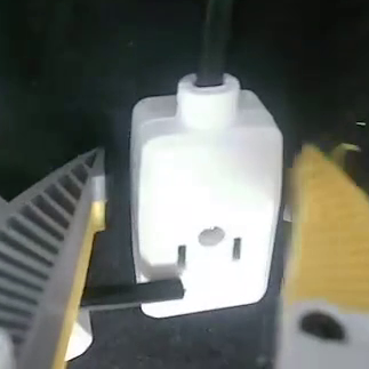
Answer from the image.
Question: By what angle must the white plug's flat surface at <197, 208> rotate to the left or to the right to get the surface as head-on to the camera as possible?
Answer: turn it to the left by 11 degrees

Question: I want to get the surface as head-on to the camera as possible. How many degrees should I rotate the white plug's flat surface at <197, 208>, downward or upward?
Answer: turn it upward by 42 degrees

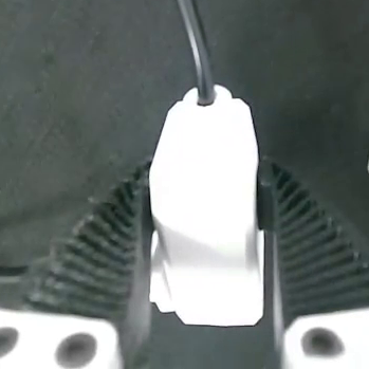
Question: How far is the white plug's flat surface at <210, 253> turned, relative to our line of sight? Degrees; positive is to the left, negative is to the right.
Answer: 6

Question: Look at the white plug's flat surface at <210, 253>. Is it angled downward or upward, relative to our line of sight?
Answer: downward

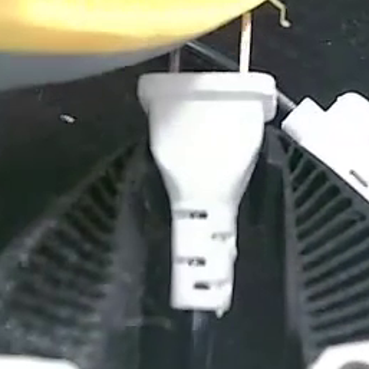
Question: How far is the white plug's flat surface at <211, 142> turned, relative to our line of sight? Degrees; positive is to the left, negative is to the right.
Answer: 4

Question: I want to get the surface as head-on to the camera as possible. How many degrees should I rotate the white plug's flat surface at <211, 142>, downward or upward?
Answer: turn it downward by 9 degrees

